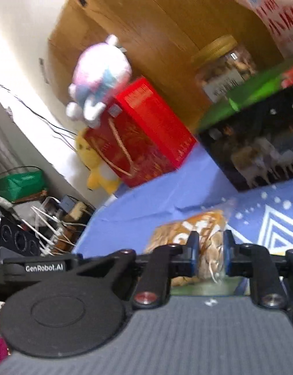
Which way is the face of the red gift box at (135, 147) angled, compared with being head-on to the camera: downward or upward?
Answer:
down
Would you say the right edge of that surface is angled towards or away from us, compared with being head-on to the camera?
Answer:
towards
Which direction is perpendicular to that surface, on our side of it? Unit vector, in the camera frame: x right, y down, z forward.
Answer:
x=-0.48, y=0.70, z=-0.52
